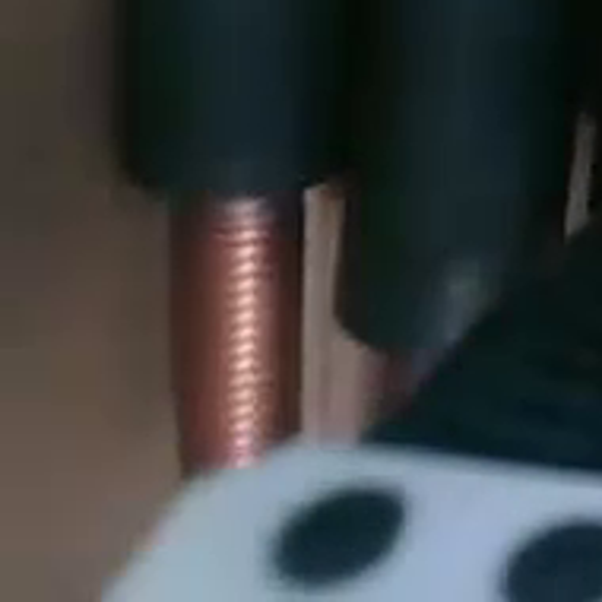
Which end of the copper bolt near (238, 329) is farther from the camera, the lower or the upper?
Lower.
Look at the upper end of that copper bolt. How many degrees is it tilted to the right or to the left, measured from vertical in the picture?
1° right.
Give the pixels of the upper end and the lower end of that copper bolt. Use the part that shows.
(241, 197) and (235, 466)
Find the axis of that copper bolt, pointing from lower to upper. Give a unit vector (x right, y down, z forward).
(-0.04, -0.93, -0.36)
